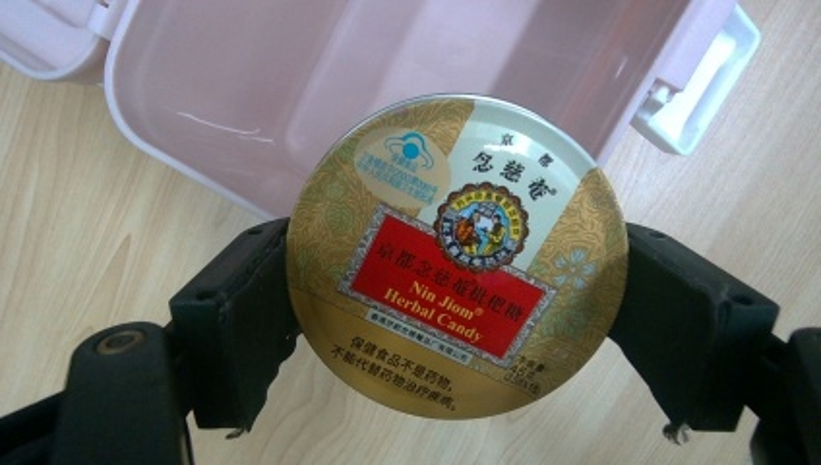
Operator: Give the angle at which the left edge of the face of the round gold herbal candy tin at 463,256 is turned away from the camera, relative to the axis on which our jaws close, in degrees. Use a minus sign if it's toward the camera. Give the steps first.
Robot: Normal (right, down, forward): x=-0.04, y=0.26, z=-0.97
Line between the fingertips: x=1.00, y=0.00, z=0.00
Result: 2
